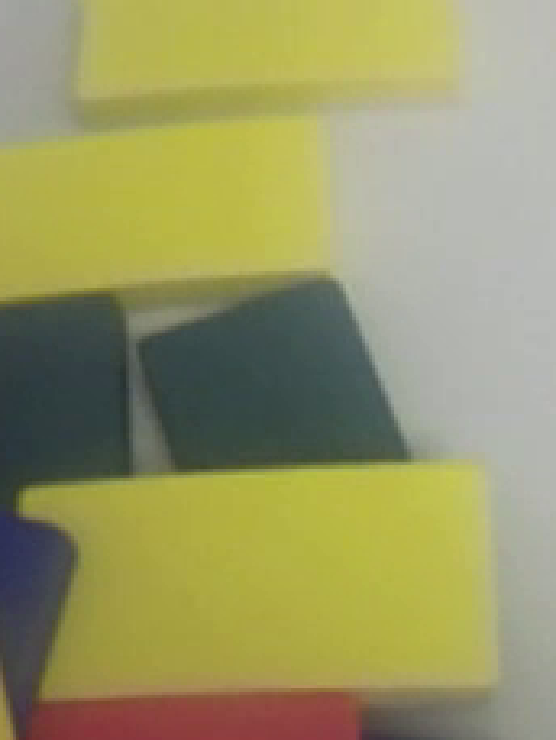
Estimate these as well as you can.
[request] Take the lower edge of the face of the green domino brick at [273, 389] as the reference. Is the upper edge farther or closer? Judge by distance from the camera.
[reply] Farther.
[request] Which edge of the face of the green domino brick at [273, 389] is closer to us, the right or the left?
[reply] Right.
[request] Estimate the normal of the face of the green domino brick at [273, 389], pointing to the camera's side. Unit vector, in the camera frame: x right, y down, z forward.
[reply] [-0.14, -0.51, -0.85]
